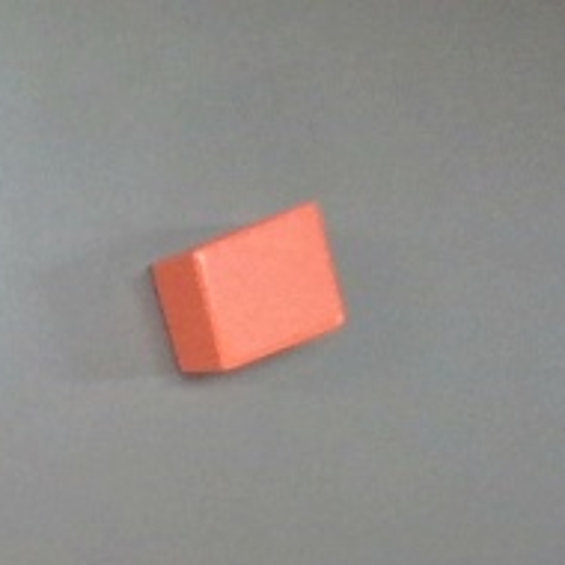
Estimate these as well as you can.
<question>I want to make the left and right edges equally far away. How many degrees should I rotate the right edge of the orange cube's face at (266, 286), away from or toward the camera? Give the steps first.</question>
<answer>Normal (right, down, forward): (0.39, -0.08, -0.92)
Result: turn it toward the camera by 22°</answer>
